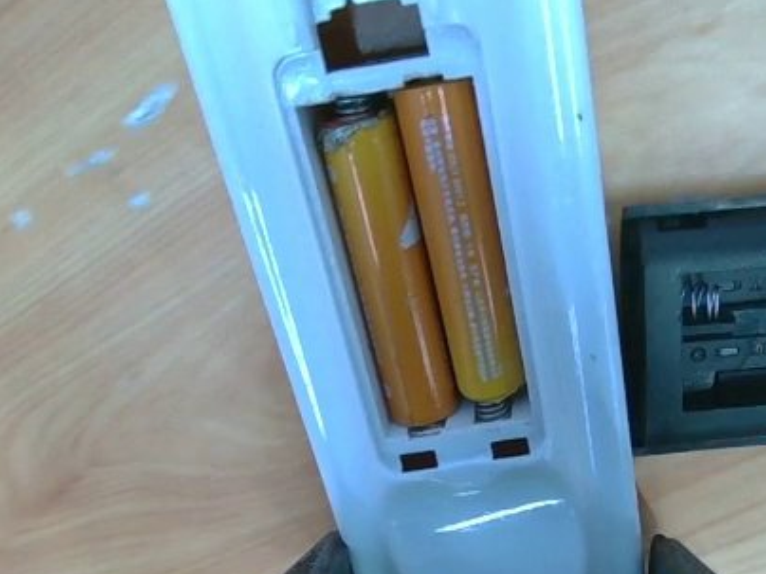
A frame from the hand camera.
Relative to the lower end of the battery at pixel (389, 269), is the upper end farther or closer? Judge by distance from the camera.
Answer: closer
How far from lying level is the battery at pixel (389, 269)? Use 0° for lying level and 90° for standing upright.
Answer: 1°
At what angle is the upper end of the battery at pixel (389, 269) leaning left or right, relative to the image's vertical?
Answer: left by 13°
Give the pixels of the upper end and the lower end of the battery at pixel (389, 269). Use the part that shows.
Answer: (351, 97) and (424, 425)
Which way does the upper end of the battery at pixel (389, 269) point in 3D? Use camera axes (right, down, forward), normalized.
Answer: (-0.20, -0.94, -0.28)
